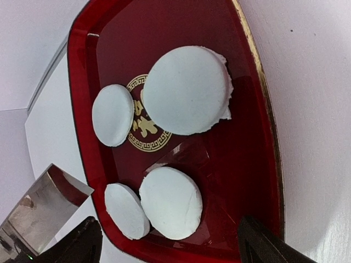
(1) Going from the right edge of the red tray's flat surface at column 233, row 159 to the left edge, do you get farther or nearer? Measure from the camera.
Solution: Farther
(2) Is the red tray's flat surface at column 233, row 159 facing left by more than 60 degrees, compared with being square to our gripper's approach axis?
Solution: No
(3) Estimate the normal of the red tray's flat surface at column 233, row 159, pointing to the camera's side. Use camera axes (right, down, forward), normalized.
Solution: (-0.56, 0.07, -0.83)
